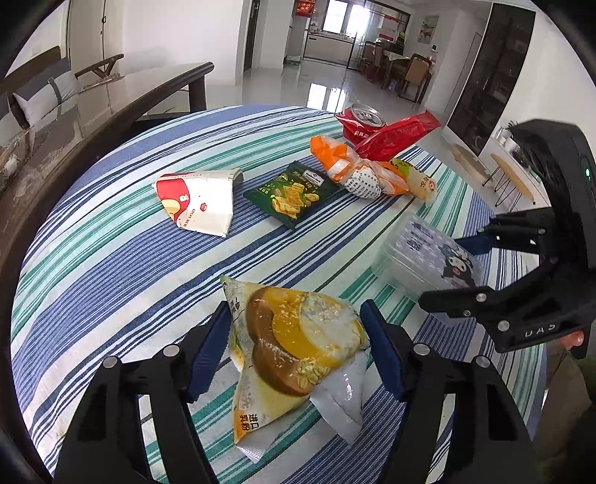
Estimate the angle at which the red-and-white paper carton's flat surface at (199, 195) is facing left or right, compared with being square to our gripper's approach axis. Left by 5°
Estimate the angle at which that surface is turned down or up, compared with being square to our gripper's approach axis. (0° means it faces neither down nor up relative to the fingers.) Down by 10°
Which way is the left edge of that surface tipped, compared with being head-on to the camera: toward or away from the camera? Away
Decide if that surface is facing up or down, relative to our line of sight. Down
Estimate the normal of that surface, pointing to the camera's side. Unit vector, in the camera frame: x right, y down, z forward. x=-0.07, y=0.39, z=-0.92
